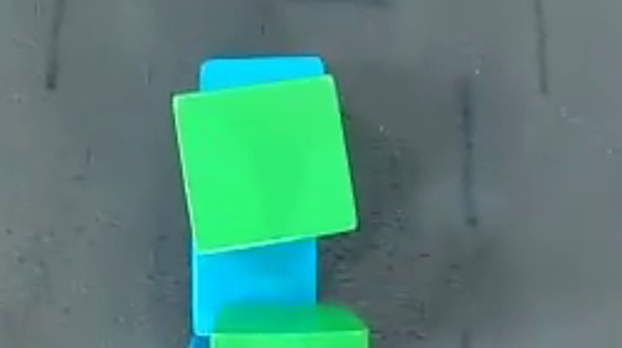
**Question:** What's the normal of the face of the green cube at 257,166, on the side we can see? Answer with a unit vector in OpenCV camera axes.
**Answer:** (0.16, -0.02, -0.99)

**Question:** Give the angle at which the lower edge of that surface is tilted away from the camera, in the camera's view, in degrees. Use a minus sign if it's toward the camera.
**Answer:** -2

